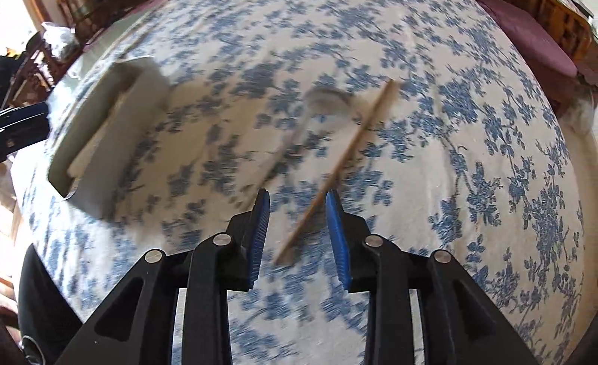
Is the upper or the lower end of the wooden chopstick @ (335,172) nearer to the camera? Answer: the lower end
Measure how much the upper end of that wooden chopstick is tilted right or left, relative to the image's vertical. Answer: right by 32 degrees
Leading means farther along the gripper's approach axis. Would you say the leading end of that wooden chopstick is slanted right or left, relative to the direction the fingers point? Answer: right
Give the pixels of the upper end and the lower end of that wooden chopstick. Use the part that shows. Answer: (391,78) and (274,262)
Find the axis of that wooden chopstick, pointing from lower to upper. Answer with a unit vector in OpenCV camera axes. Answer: (0.56, -0.78, 0.27)
